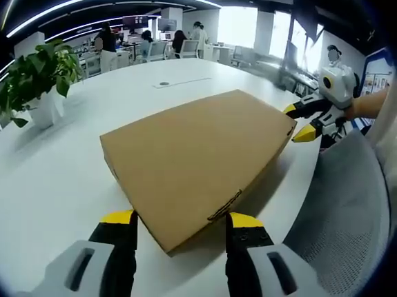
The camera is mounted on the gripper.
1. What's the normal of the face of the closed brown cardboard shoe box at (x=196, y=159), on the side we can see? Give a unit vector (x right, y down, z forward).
x=0.12, y=-0.71, z=-0.69
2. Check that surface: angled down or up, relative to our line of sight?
up
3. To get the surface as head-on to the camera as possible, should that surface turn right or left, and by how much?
turn it 8 degrees left
